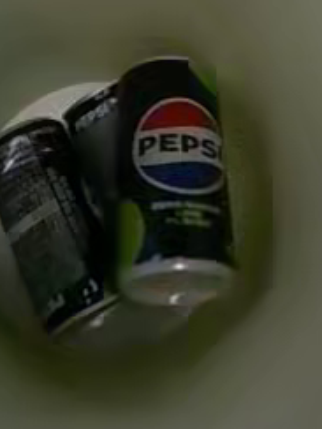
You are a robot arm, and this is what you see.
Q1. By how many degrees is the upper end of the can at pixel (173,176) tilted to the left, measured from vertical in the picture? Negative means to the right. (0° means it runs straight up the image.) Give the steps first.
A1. Ends: upper (169,56); lower (177,307)
Result: 2

